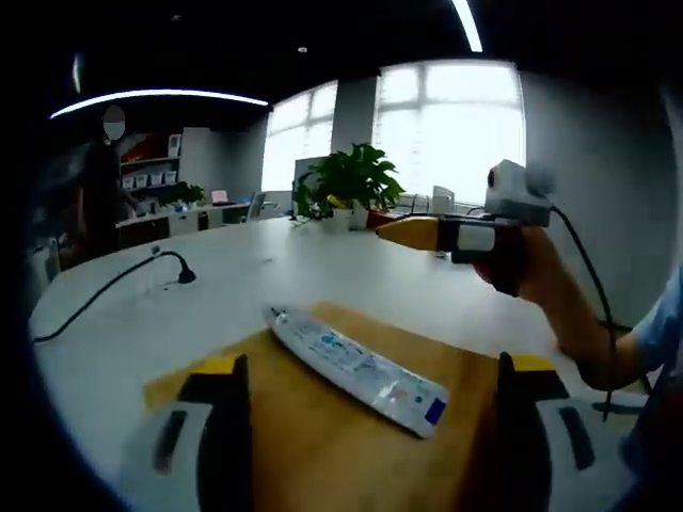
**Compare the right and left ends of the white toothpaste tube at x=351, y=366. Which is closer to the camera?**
the right end

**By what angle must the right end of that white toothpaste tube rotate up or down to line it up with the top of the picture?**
turn it up by 32°

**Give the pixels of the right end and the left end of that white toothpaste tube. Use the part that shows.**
x=443, y=416 and x=267, y=304

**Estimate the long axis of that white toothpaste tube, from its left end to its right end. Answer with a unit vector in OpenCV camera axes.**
[0.75, 0.30, -0.59]

